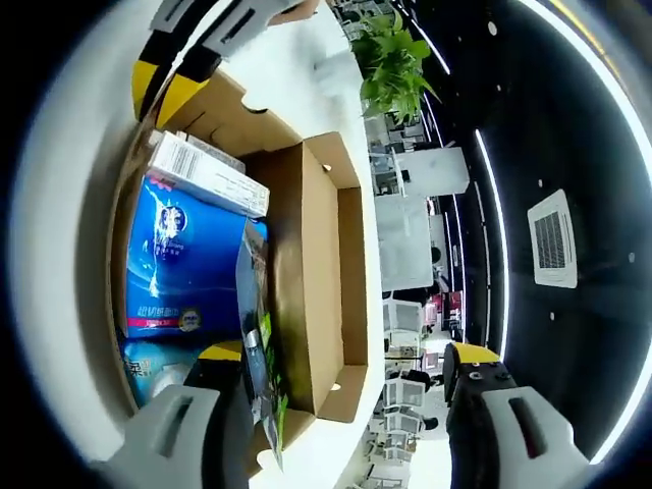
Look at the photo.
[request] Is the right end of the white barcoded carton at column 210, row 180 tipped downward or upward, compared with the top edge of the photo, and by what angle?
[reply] 26 degrees down
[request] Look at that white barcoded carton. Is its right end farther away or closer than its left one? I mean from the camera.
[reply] farther away
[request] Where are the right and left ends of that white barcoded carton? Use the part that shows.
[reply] column 268, row 209 and column 153, row 152
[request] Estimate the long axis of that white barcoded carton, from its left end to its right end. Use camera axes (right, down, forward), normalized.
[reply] x=0.42, y=0.19, z=0.89
